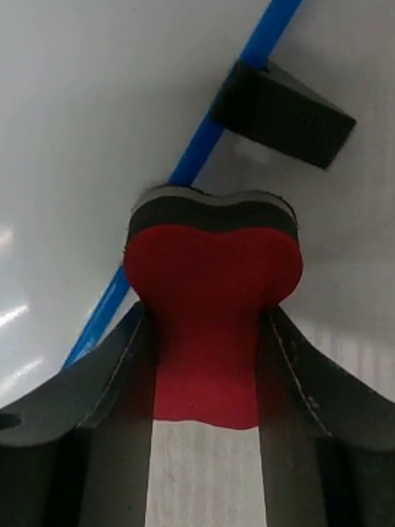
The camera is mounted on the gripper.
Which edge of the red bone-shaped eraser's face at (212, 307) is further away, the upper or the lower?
the lower edge
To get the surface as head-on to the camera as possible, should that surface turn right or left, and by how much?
turn it right by 1 degree
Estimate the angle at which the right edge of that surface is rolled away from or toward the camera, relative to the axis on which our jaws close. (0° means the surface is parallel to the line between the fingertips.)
toward the camera by 1 degree
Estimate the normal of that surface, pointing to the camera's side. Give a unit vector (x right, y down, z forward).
[-0.04, 0.61, -0.79]
